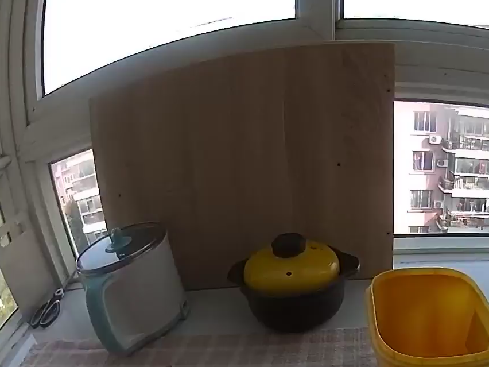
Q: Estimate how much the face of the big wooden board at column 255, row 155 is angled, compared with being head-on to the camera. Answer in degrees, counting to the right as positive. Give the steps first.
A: Normal (right, down, forward): x=-0.25, y=0.18, z=-0.95
Result: -13
